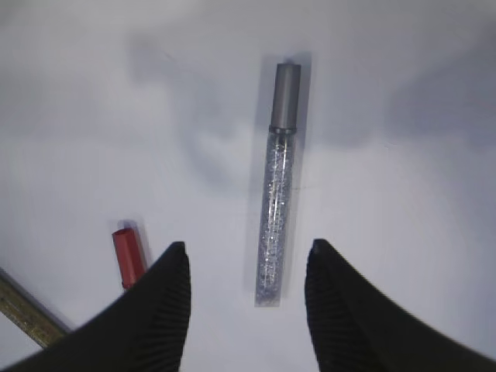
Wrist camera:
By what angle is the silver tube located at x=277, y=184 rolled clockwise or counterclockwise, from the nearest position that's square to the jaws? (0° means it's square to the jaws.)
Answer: CW by 3°.
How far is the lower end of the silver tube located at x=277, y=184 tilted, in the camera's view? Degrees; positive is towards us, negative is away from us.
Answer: -24
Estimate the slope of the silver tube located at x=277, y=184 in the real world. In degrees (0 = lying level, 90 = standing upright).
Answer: 5°.
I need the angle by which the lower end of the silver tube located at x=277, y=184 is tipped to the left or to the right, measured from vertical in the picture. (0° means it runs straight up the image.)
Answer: Left by 5°.
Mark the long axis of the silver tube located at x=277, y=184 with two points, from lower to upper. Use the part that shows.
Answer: x=267, y=307 and x=287, y=63
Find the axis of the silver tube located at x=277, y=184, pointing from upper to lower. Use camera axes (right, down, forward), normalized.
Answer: [-0.05, 0.93, 0.38]
